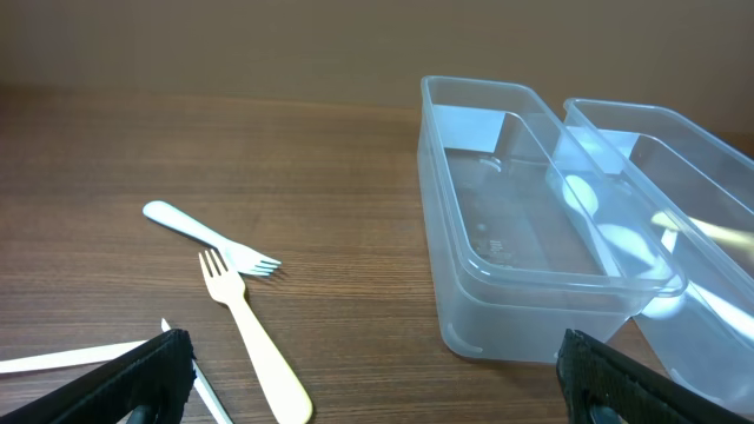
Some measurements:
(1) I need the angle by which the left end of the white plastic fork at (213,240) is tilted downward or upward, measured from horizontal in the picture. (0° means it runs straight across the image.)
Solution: 29 degrees up
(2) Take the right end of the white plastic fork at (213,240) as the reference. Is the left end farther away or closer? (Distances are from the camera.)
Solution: farther away
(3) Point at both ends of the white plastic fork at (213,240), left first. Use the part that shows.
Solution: (147,203) and (274,274)
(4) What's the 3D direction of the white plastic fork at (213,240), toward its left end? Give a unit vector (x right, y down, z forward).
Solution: (-0.86, -0.37, 0.34)
